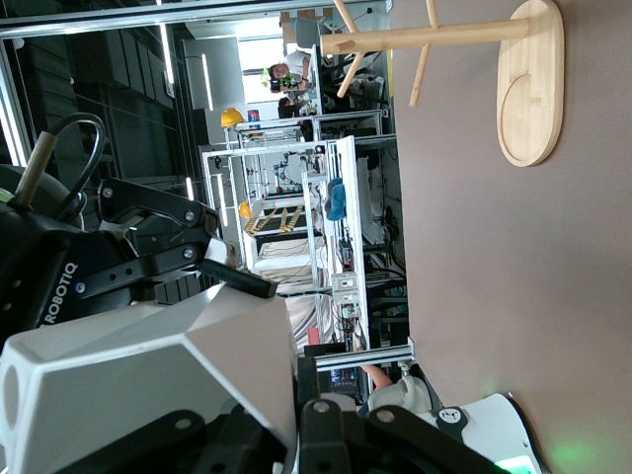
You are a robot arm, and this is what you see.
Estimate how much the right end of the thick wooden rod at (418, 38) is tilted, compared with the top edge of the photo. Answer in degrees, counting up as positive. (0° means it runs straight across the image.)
5
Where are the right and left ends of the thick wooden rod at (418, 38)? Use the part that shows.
(528, 29) and (321, 45)
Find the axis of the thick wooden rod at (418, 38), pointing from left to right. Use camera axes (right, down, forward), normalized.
[0.99, -0.12, 0.05]
